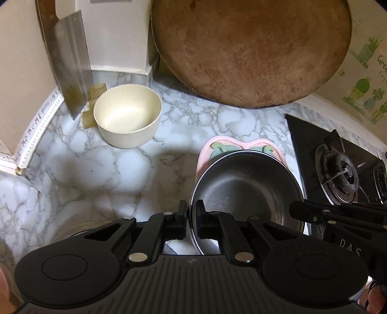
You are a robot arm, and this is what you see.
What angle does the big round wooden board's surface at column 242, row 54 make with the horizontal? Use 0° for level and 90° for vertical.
87 degrees

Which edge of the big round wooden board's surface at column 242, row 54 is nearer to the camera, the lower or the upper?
upper

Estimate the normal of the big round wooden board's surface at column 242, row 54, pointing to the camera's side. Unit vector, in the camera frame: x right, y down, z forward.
(-0.02, 0.87, -0.49)

